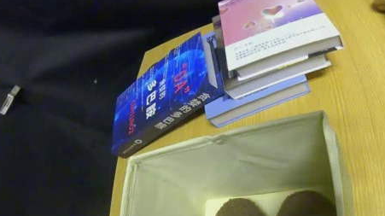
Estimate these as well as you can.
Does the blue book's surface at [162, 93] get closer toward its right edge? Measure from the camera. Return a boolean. True
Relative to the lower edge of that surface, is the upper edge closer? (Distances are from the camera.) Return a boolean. False
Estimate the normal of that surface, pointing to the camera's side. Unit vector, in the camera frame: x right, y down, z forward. [-0.70, -0.41, -0.59]
